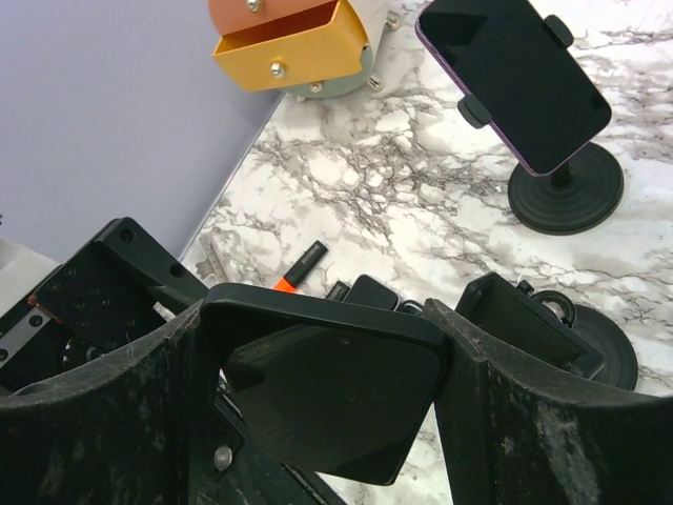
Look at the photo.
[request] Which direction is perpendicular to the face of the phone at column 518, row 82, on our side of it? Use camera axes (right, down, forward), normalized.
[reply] x=-0.02, y=0.11, z=-0.99
